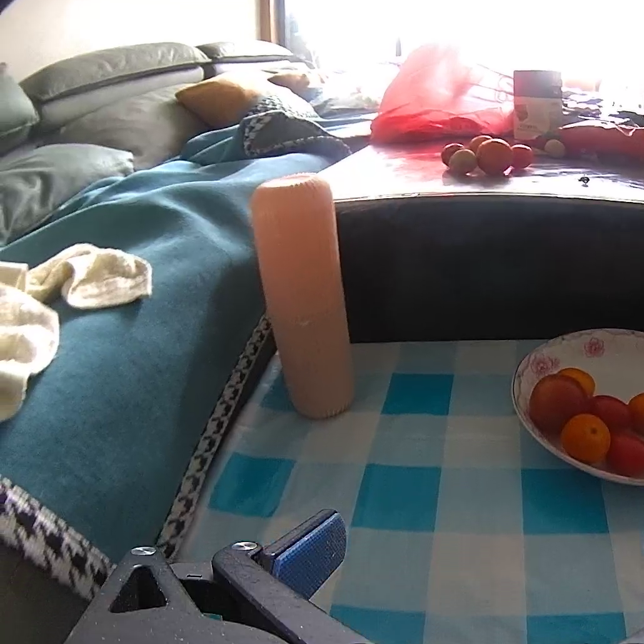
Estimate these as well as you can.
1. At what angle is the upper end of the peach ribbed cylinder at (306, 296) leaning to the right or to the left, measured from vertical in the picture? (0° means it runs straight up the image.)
10 deg to the left
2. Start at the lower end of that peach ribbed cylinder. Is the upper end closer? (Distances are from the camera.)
yep
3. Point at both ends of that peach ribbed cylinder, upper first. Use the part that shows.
(288, 176) and (331, 415)
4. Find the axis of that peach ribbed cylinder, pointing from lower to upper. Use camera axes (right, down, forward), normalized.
(-0.18, -0.88, -0.45)
